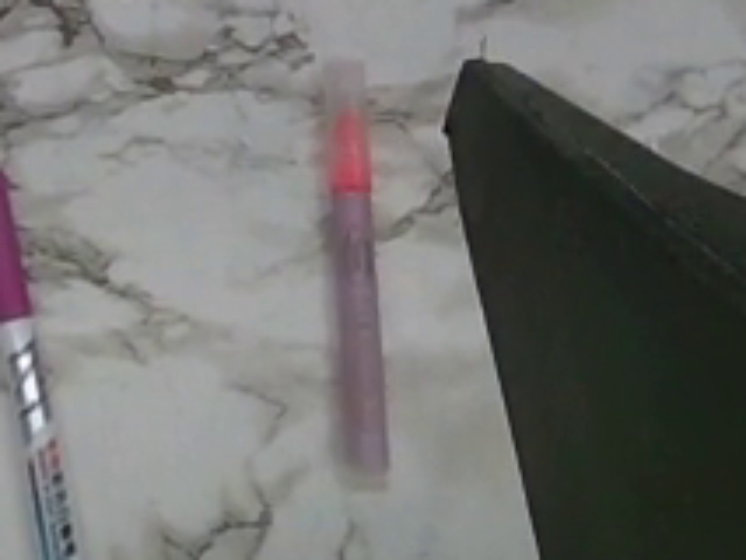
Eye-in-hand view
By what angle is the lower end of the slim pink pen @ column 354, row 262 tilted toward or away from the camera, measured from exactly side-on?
toward the camera by 6°

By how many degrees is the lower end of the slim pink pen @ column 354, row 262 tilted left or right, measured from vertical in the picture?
right by 3°

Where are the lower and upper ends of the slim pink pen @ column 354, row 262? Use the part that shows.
column 366, row 474 and column 343, row 64

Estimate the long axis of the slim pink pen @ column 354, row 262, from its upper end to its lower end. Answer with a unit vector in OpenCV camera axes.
x=0.04, y=1.00, z=-0.09

